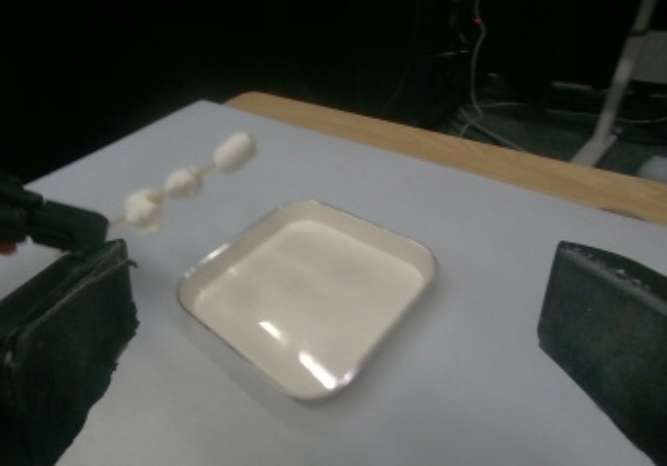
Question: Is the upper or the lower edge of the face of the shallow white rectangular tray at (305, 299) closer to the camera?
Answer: lower

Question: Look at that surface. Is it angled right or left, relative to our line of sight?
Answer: left

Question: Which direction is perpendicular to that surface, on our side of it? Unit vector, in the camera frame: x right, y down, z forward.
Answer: [-0.08, -0.77, -0.64]

